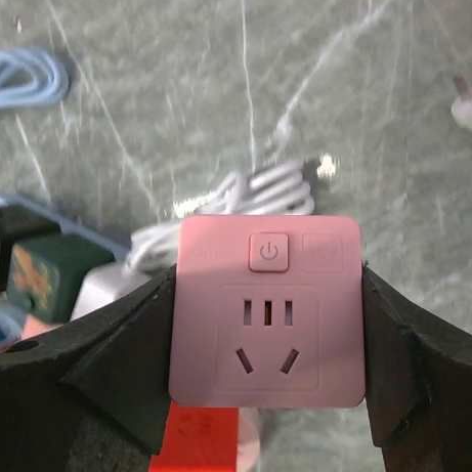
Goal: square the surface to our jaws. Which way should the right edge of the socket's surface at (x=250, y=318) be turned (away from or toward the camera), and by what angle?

0 degrees.

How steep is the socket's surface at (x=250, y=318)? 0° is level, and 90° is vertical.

31 degrees.

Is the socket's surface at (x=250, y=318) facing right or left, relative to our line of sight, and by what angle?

6 degrees left.

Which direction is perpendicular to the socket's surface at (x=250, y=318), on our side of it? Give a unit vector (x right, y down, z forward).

(-0.13, -0.24, -0.96)

